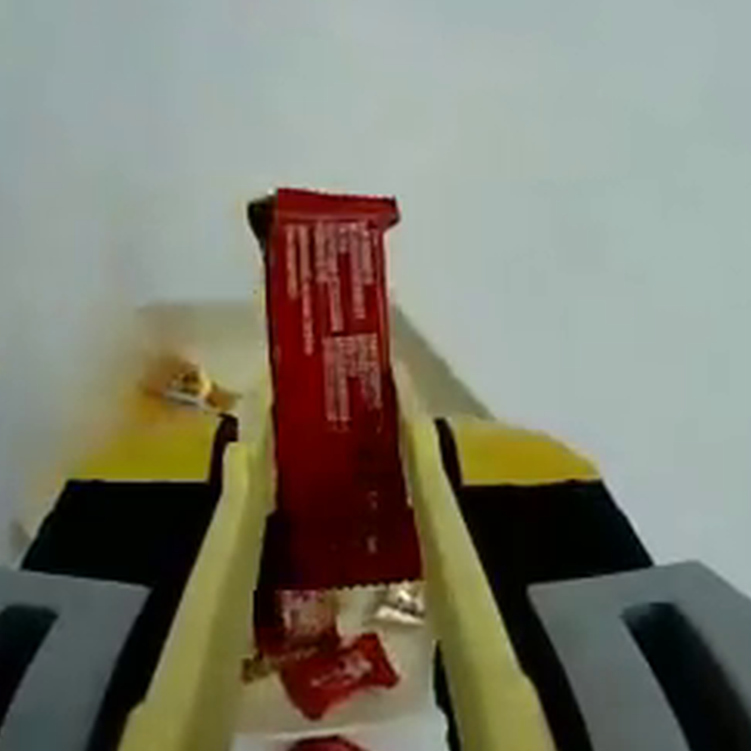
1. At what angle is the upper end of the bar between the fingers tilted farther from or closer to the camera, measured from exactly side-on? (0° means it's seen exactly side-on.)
farther by 16°
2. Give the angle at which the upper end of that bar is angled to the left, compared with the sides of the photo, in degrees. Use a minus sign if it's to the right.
4
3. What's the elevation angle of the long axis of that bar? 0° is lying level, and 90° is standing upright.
3°
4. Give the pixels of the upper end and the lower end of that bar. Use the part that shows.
320,187 and 350,588
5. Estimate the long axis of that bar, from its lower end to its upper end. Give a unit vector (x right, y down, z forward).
(-0.10, -0.96, 0.26)
